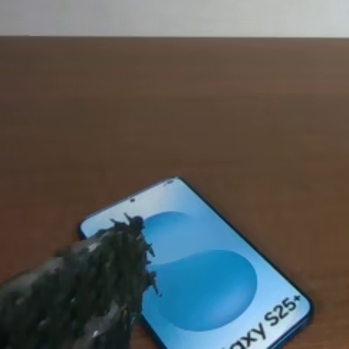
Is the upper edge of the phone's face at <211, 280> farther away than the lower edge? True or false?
true
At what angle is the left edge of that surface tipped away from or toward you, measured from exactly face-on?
9 degrees away from me
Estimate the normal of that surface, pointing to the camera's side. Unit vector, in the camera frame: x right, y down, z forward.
x=-0.14, y=-0.75, z=-0.64
